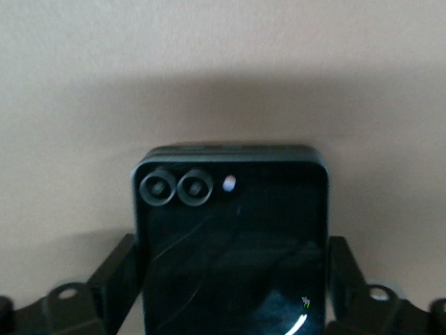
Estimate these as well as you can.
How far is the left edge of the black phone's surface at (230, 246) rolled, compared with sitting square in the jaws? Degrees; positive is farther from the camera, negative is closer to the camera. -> -2
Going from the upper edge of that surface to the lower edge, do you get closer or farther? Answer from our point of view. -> Farther
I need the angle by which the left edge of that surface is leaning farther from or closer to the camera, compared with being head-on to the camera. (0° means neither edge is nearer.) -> 2° farther
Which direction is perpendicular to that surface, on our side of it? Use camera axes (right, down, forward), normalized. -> [-0.06, 0.23, -0.97]
